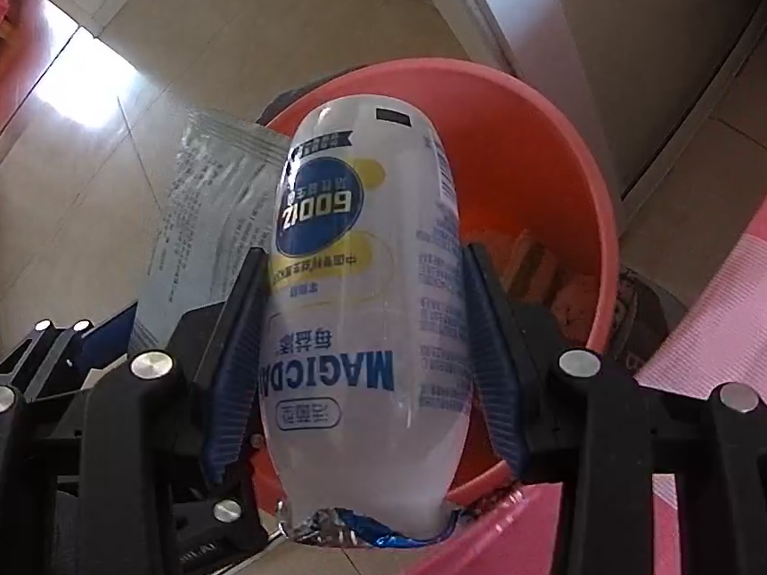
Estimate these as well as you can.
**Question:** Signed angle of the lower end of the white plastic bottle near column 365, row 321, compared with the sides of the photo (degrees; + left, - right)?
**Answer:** -3

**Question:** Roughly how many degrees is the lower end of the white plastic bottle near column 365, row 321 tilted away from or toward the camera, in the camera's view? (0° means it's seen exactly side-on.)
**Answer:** 16 degrees toward.

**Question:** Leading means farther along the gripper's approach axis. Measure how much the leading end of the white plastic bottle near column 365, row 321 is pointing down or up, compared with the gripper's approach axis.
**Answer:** 41 degrees up.

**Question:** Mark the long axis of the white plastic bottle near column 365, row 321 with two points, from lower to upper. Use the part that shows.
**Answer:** column 378, row 542 and column 353, row 96

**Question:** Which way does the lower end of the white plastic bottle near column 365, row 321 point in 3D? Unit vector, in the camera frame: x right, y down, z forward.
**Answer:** (0.07, 0.95, -0.29)

